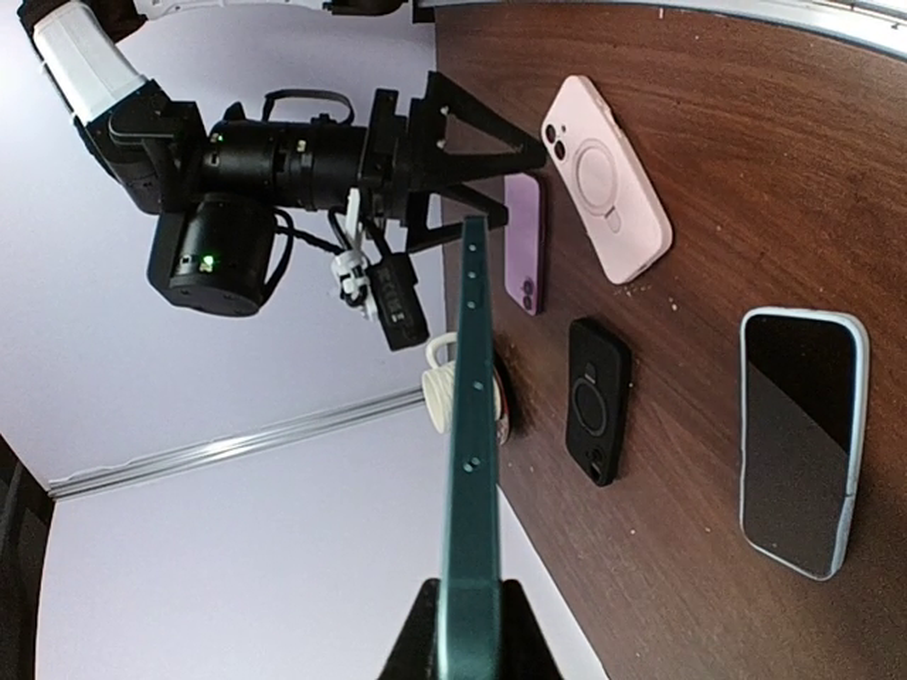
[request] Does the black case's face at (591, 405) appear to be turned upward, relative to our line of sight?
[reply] No
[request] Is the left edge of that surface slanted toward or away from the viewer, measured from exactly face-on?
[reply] Away from the viewer
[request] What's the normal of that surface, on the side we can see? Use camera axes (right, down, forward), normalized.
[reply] (-0.93, 0.23, -0.29)
